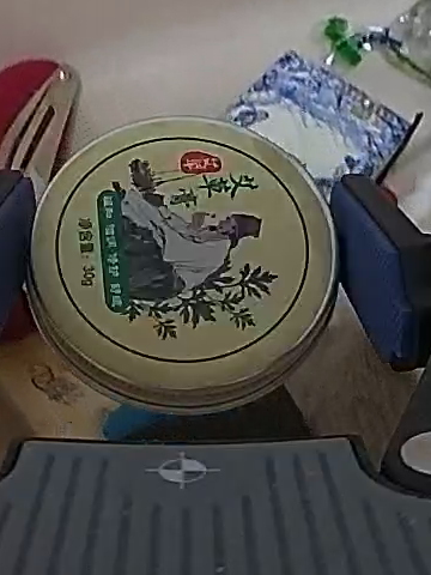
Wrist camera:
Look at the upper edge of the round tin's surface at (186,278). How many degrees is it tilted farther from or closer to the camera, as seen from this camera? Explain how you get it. Normal (right, down, forward): [0.00, -0.34, -0.94]
Result: Farther by 20 deg.
